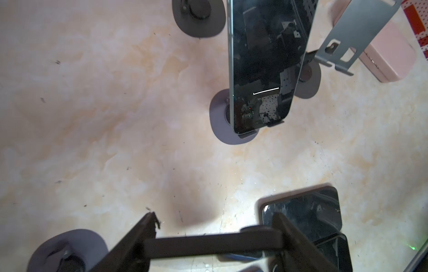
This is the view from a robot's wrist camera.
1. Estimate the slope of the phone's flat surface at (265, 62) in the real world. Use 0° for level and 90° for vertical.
44 degrees
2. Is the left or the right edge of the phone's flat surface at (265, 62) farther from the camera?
right
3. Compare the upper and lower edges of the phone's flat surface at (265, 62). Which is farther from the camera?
lower
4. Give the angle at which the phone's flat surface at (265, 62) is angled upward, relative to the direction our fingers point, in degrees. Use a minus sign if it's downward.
-14
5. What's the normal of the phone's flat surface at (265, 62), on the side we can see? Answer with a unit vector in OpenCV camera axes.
(0.32, 0.63, -0.71)
